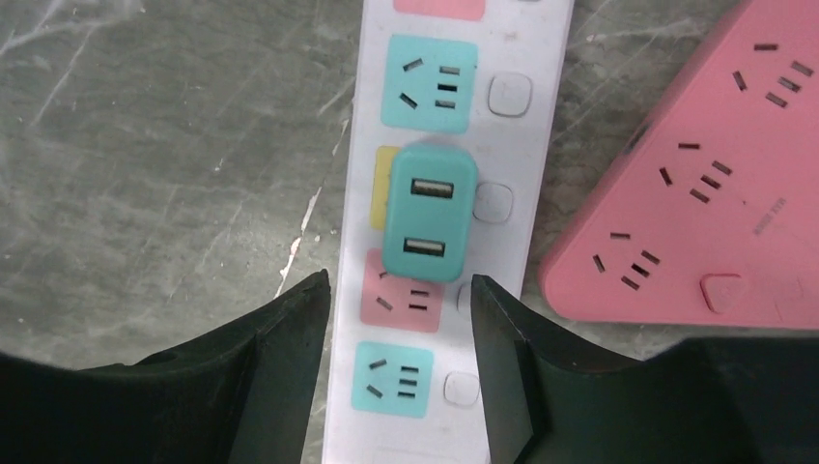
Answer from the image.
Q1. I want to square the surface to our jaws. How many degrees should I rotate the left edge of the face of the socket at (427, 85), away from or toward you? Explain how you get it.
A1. Normal (right, down, forward): x=-0.08, y=0.20, z=-0.98
Line between the fingertips: x=1.00, y=0.00, z=-0.02
Result: Turn it 3° toward me.

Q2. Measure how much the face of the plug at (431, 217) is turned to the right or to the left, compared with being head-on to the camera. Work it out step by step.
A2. Normal (right, down, forward): x=-0.08, y=0.20, z=-0.98
Result: 2° to the left.

